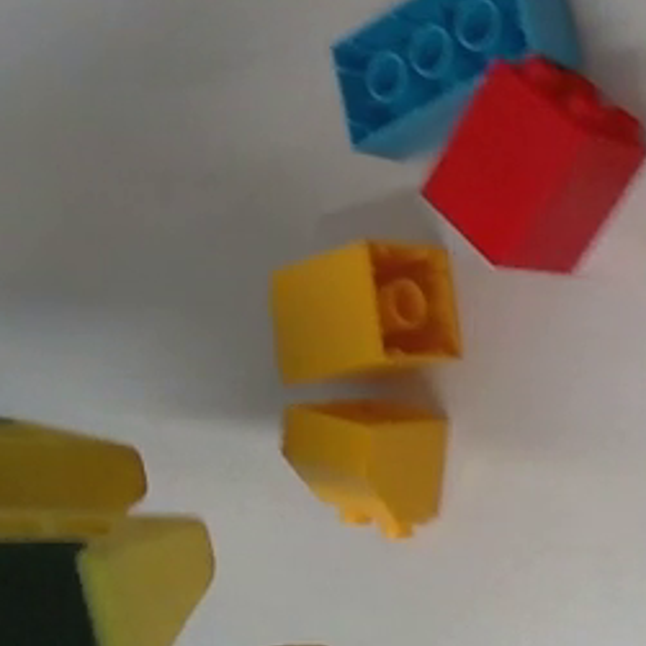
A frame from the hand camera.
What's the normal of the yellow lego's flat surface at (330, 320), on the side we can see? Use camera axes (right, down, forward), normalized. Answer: (-0.74, -0.01, -0.67)
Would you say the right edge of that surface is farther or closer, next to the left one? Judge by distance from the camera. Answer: Closer
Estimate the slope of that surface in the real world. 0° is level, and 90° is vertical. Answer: 0 degrees
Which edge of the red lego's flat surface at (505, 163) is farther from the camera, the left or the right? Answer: The left edge
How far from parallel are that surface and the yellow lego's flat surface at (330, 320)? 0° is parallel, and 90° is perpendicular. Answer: 1 degree
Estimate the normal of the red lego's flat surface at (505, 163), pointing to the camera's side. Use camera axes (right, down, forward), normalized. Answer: (-0.73, -0.01, -0.68)
